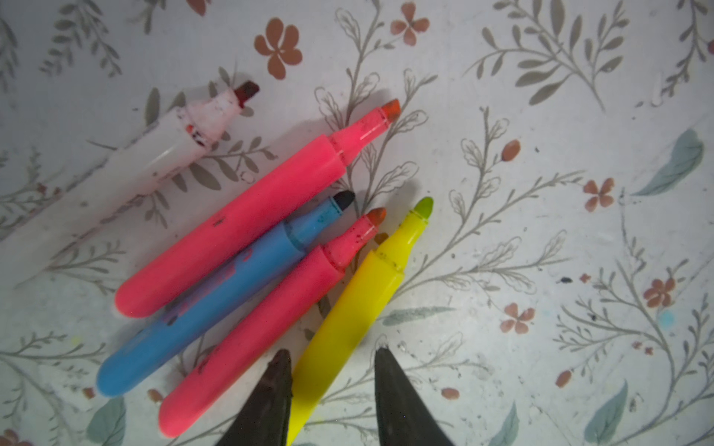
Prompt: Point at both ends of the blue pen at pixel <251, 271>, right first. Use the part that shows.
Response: <352, 192> and <98, 390>

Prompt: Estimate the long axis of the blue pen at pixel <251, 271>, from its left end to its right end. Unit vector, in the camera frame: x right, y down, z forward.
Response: x=0.81, y=-0.59, z=-0.03

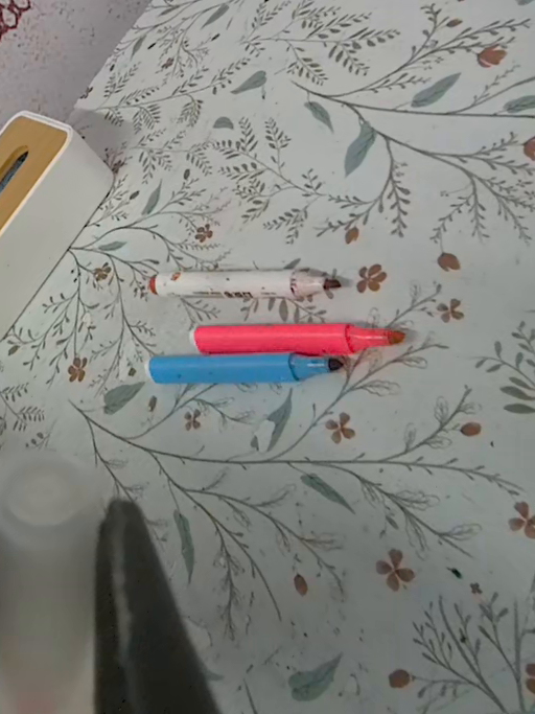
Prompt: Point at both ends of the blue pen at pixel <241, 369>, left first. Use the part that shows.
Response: <148, 370> and <340, 368>

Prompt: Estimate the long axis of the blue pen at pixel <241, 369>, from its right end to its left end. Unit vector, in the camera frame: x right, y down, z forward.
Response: x=-0.88, y=0.06, z=0.47

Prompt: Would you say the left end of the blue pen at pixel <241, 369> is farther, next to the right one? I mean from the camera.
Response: yes

